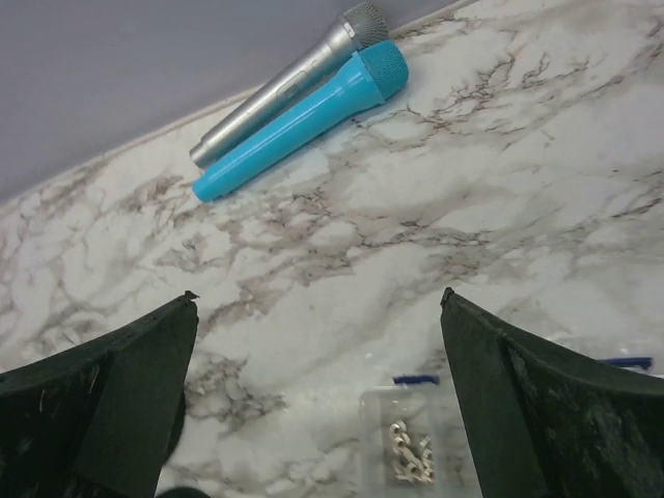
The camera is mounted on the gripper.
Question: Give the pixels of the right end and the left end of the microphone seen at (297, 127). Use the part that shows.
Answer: (402, 56) and (196, 195)

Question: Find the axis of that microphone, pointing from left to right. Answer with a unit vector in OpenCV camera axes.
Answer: [0.83, -0.46, -0.31]

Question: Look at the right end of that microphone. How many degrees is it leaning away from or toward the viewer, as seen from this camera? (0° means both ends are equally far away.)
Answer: 15 degrees toward.

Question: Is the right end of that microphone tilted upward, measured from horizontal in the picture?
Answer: Yep.

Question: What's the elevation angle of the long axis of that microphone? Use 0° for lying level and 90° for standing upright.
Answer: 5 degrees.

